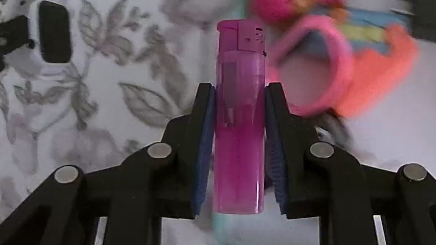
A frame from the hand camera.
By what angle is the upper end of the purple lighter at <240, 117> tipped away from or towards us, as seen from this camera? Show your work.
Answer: Ends: upper <243, 19>; lower <236, 214>
Axis, lower to upper (right, down, forward): x=0.04, y=-1.00, z=-0.07
Result: 3 degrees towards
